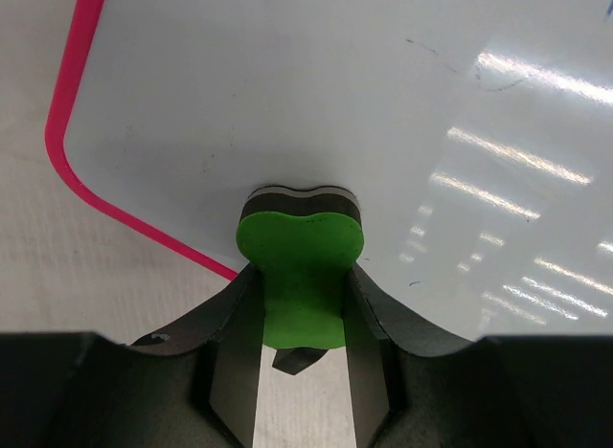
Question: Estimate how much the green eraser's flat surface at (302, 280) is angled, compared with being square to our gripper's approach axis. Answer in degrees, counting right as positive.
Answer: -2

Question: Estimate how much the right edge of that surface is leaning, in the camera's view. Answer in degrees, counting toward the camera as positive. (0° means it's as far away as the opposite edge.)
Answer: 3

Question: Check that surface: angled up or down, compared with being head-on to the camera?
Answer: down

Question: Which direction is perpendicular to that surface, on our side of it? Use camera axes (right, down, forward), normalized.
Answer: x=-0.03, y=0.57, z=-0.82

